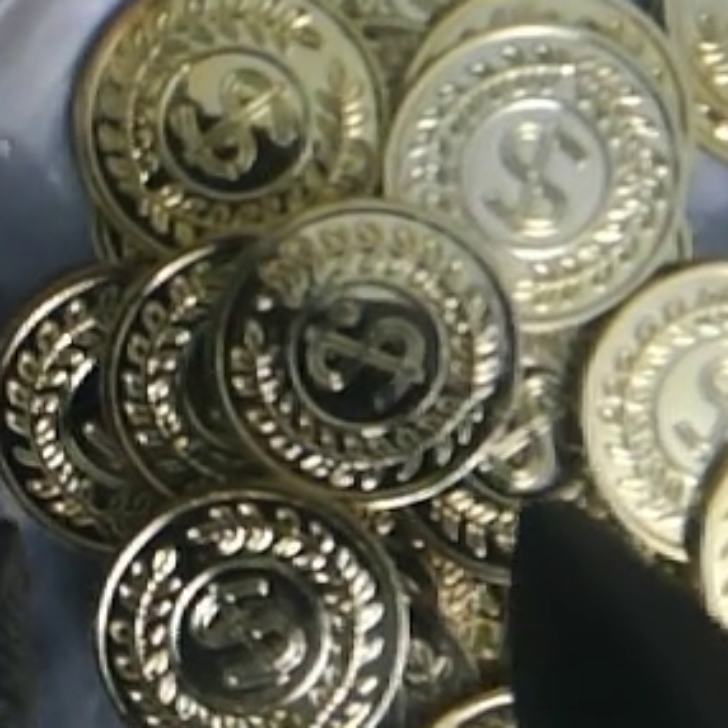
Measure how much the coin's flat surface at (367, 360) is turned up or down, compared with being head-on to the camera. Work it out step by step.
Normal (right, down, forward): x=0.11, y=0.14, z=-0.98
Result: 8 degrees down

